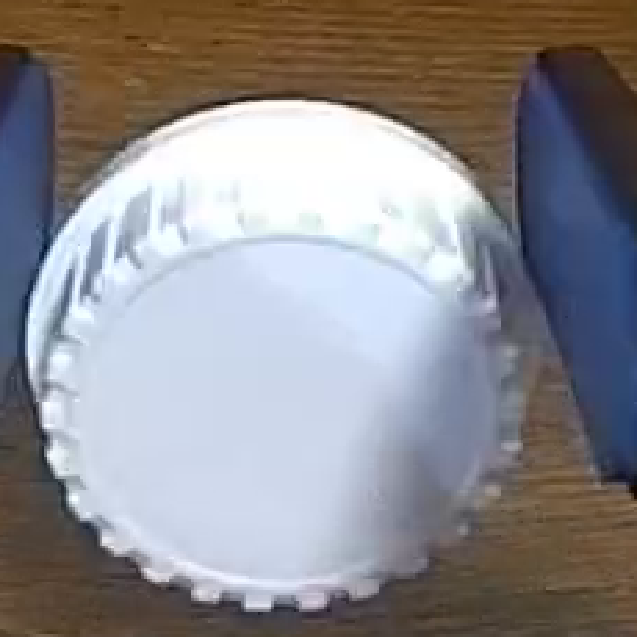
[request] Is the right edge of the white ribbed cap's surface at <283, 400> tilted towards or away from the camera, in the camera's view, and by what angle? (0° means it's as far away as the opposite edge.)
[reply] towards the camera by 1°
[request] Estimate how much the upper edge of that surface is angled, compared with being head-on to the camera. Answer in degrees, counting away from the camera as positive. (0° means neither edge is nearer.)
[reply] -23
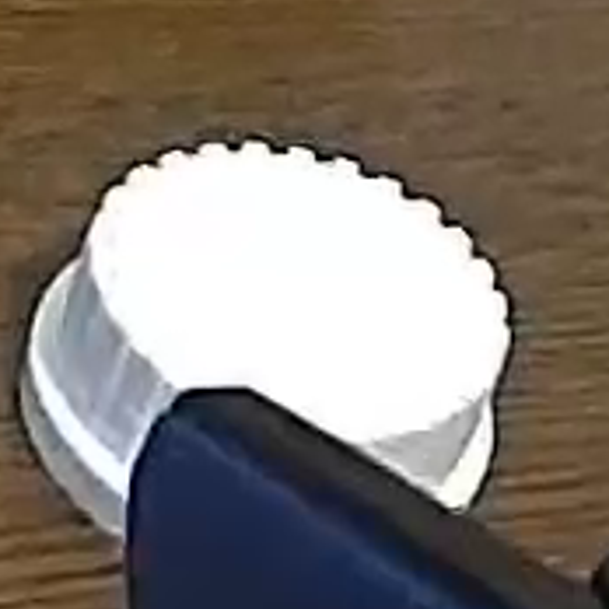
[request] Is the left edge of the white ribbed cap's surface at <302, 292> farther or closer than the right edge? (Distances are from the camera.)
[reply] closer
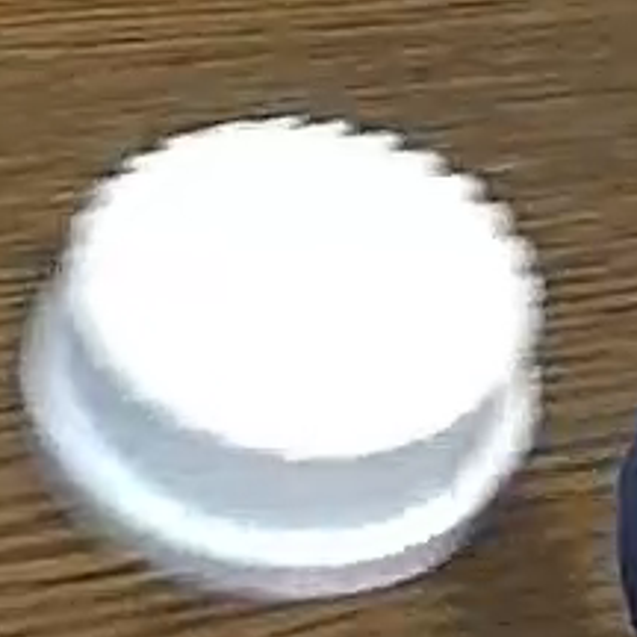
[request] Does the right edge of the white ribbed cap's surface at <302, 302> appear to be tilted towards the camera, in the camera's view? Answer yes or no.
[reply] no
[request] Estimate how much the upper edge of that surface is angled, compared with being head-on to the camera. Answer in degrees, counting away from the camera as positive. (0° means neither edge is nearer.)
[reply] 43
